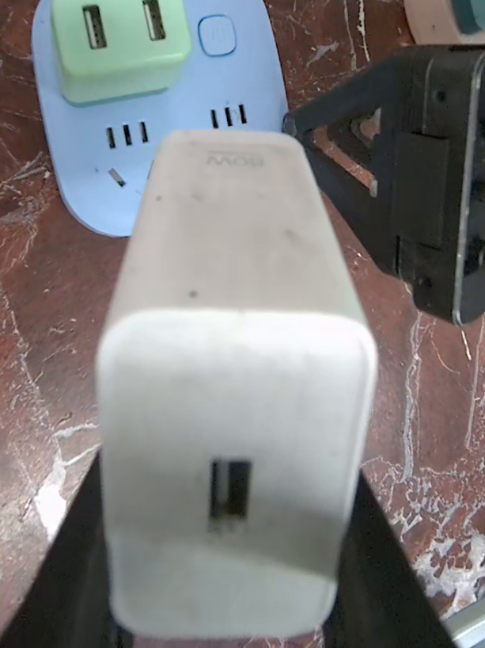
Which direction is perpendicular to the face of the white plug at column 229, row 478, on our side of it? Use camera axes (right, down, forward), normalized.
[0.02, 0.60, -0.80]
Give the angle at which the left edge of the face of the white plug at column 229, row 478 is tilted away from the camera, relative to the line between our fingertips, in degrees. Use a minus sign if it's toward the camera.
0
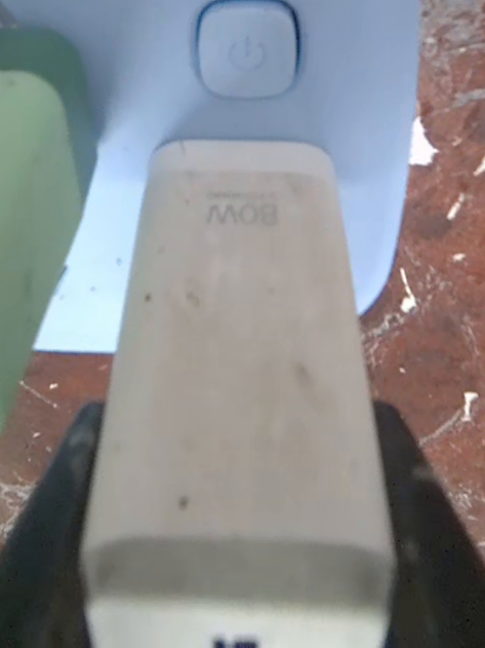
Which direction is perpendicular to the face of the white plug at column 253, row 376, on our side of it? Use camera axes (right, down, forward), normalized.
[0.07, -0.60, -0.79]
